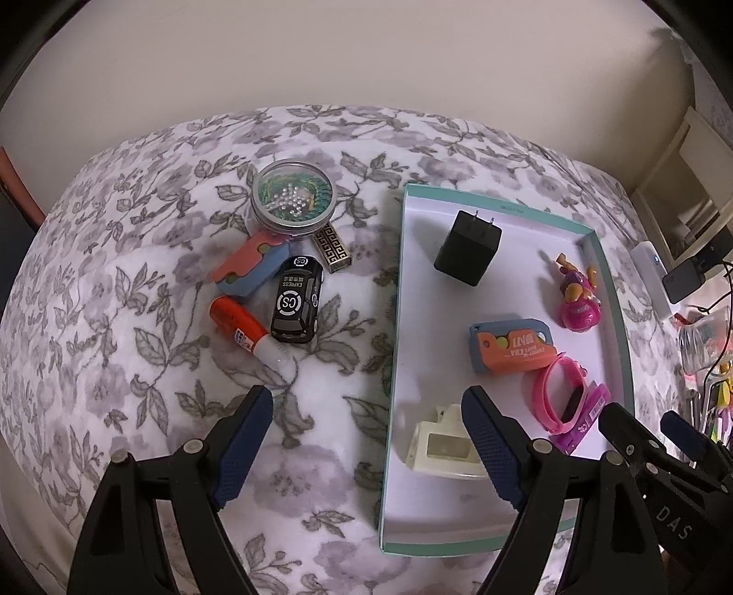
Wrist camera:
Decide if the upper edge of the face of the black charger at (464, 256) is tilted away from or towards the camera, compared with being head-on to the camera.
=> towards the camera
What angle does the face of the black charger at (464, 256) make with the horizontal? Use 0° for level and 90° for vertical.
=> 86 deg
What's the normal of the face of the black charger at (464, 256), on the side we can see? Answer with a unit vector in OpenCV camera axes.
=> (-0.44, 0.76, -0.47)
